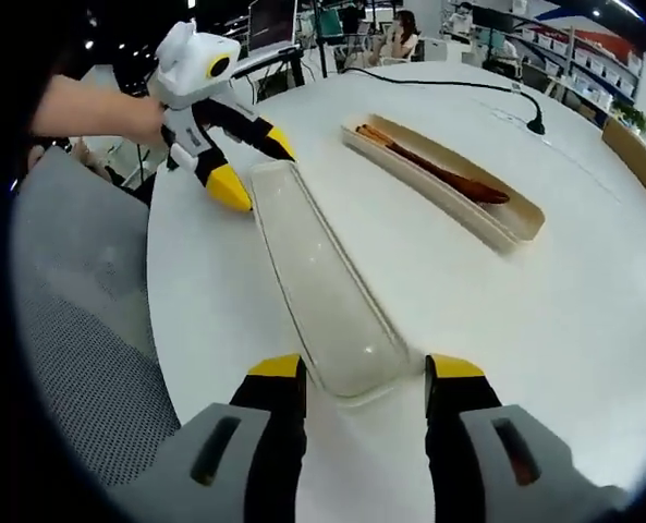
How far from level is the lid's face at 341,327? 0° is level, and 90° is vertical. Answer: 4°
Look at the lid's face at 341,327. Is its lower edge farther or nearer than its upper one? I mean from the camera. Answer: nearer
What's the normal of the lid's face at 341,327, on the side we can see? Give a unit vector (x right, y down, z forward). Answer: (-0.16, -0.56, -0.81)
